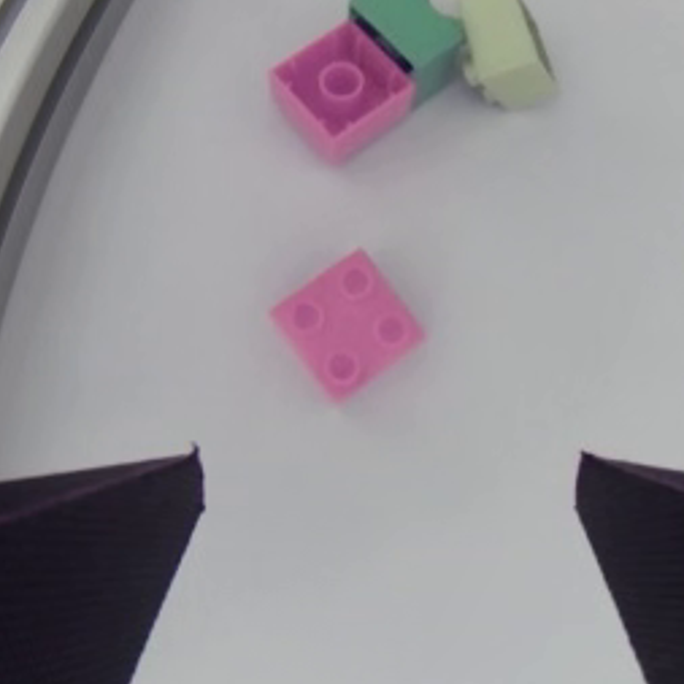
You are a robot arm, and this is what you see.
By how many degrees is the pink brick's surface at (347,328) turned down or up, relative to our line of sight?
Up by 7°.
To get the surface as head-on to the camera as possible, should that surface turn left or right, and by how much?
Turn it left by 2°.
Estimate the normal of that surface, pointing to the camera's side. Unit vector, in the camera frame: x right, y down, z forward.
[0.02, -0.10, -0.99]
